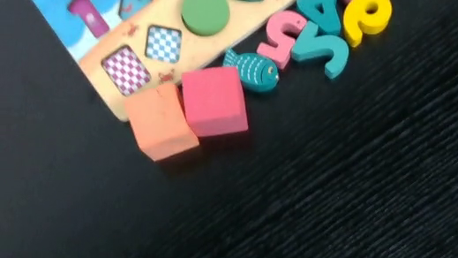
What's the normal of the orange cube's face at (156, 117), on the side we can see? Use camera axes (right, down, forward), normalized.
x=-0.10, y=-0.31, z=-0.95
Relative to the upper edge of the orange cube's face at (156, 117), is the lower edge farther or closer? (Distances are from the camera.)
closer
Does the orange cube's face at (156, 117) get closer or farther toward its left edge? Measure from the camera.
farther
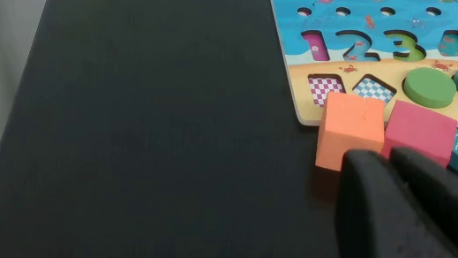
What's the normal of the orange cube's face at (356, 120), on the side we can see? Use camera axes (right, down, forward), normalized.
x=0.07, y=-0.66, z=-0.74
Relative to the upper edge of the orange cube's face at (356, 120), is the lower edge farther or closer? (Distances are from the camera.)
closer
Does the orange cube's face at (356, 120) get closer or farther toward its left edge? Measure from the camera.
closer
